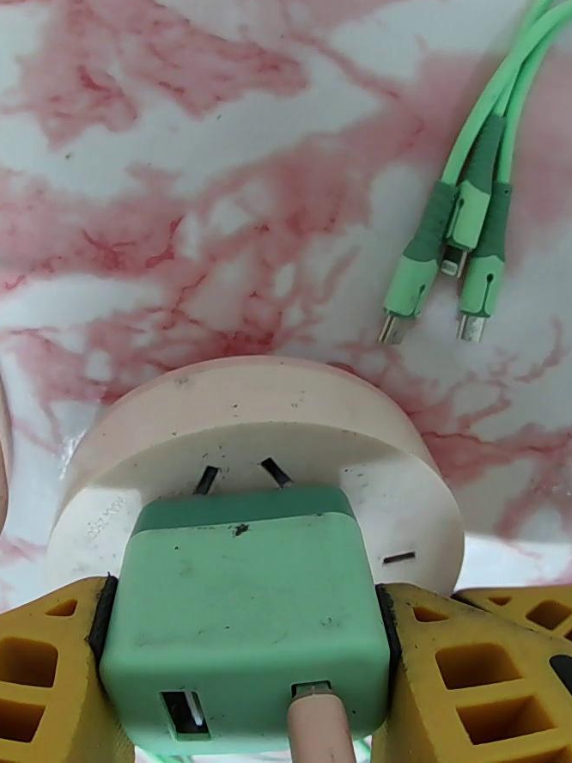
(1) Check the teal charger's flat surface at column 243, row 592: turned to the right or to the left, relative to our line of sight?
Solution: To the left
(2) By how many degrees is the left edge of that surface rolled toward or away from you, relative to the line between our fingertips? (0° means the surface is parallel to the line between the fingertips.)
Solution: 8 degrees away from me
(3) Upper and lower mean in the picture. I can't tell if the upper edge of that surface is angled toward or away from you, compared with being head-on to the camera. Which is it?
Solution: Away from me
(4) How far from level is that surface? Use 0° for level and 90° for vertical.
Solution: 88 degrees
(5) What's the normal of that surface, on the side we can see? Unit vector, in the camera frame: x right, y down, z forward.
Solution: [-0.10, -0.92, -0.38]
